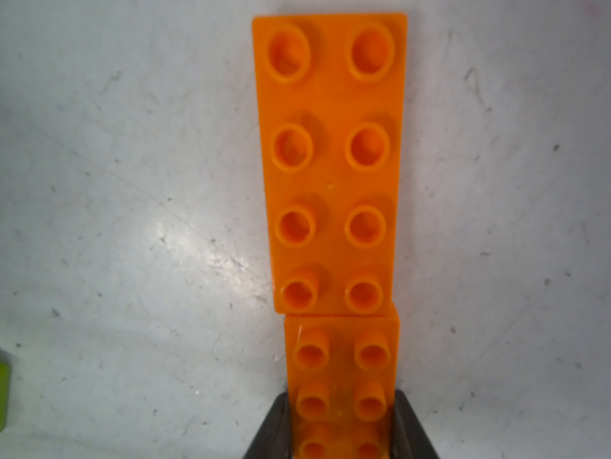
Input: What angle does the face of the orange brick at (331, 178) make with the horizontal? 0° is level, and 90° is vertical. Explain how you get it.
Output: Normal (right, down, forward): [-0.15, 0.24, -0.96]
Up: [-0.15, 0.25, -0.96]
Result: 1°
